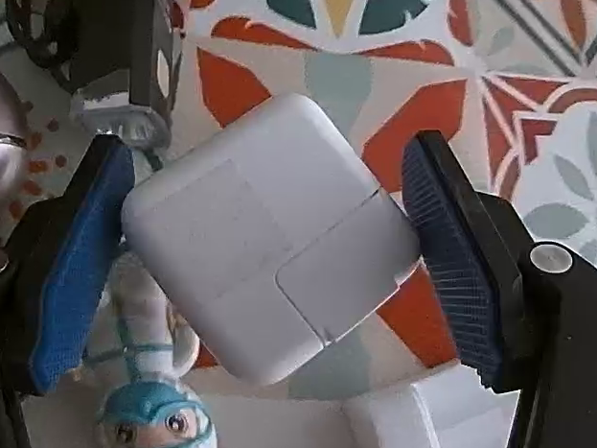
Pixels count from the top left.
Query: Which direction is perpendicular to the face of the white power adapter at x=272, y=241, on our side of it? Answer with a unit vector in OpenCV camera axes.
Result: (0.19, -0.07, -0.98)
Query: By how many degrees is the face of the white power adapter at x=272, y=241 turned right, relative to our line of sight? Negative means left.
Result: 8
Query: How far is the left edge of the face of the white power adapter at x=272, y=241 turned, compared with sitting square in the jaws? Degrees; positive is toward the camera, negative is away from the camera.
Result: 8
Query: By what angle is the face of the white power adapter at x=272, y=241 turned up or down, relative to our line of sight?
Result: up by 3 degrees
